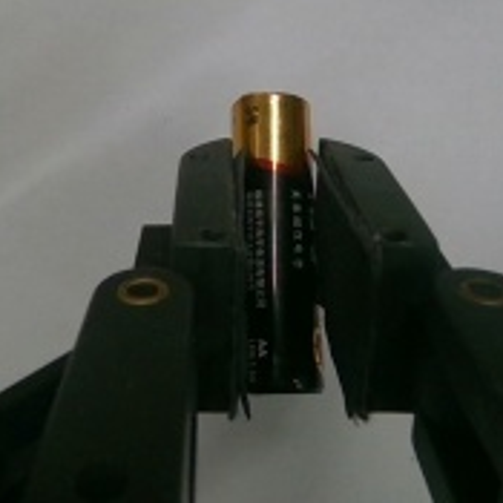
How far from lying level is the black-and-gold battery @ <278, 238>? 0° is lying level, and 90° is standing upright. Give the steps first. Ends: upper <271, 92>; lower <285, 392>
Axis, lower to upper (right, down, forward): x=-0.02, y=-0.97, z=0.23
Up: x=0.16, y=-0.25, z=-0.95
Result: 1°
